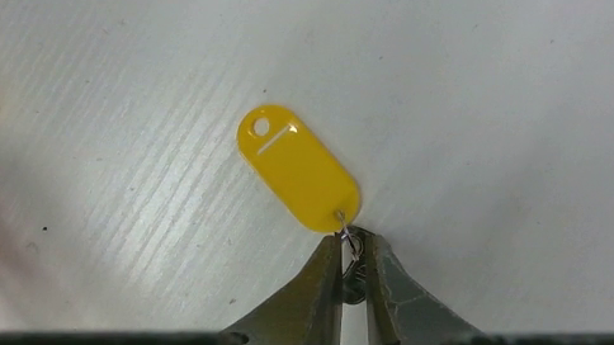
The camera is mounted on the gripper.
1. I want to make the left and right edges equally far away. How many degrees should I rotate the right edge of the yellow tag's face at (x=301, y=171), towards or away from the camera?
turn it 7 degrees away from the camera
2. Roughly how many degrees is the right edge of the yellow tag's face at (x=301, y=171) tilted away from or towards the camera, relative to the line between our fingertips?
1 degree towards
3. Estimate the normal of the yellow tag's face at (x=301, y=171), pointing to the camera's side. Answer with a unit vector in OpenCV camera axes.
(-0.11, -0.04, -0.99)
